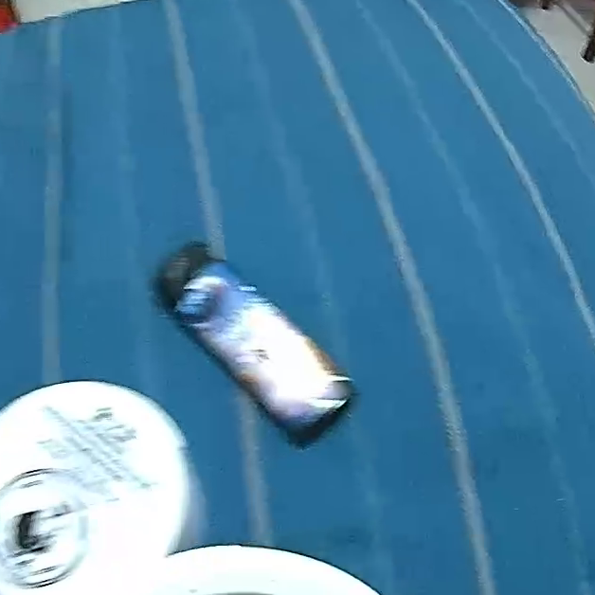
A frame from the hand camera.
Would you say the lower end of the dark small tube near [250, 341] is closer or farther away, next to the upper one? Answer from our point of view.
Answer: Closer
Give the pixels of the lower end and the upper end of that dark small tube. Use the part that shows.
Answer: [332, 425] and [167, 259]
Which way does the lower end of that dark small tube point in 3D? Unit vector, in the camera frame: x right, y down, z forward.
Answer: [0.67, 0.64, -0.36]
